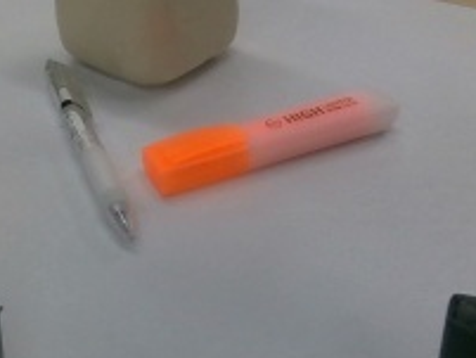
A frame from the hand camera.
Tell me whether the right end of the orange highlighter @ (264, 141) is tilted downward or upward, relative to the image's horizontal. up
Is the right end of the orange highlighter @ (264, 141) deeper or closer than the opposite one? deeper
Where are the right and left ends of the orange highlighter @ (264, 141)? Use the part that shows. (396, 106) and (145, 172)
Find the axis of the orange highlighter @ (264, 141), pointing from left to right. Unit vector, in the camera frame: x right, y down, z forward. [0.88, -0.24, 0.41]
